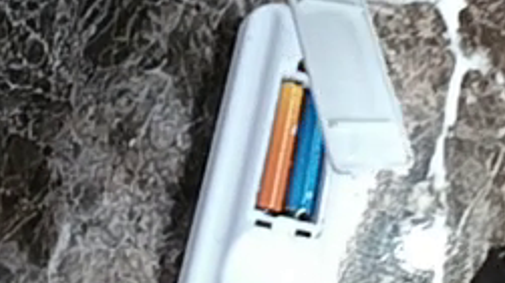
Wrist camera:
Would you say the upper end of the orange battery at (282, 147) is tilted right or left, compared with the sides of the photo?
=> Right
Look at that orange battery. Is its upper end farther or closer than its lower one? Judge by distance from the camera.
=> Farther
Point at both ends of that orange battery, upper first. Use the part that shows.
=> (294, 81) and (269, 212)
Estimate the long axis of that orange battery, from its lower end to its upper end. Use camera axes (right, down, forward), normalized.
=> [0.19, -0.95, 0.25]
